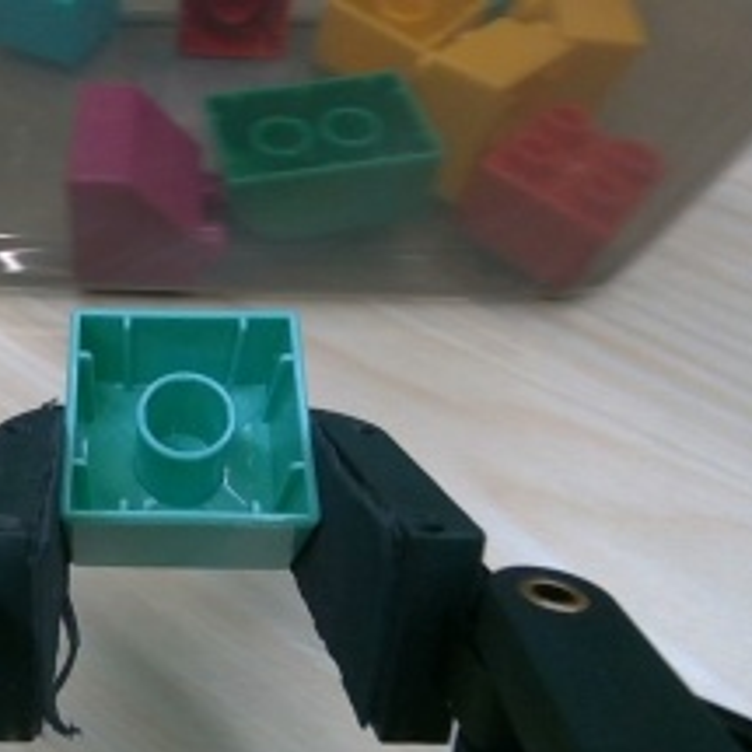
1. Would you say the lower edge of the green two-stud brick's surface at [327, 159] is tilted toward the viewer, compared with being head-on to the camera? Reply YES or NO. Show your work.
Normal (right, down, forward): [0.12, 0.86, -0.49]
Result: NO
